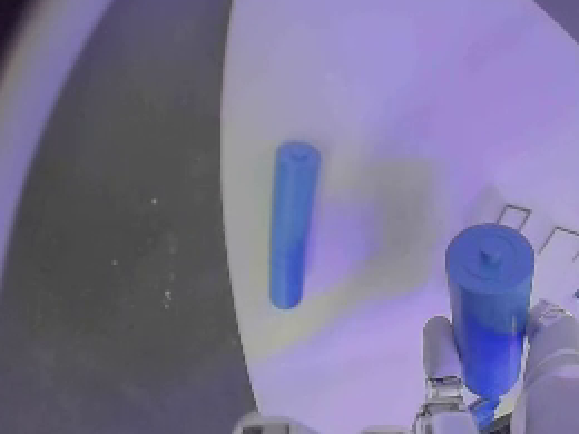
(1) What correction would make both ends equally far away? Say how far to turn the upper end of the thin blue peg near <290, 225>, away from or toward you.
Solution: turn it 34 deg away from me
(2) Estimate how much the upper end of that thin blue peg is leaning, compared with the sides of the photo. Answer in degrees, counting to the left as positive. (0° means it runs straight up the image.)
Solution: -6
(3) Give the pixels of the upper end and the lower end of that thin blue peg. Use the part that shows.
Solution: <302, 141> and <284, 308>
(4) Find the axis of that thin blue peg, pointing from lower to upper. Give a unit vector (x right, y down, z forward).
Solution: (0.09, -0.85, -0.52)
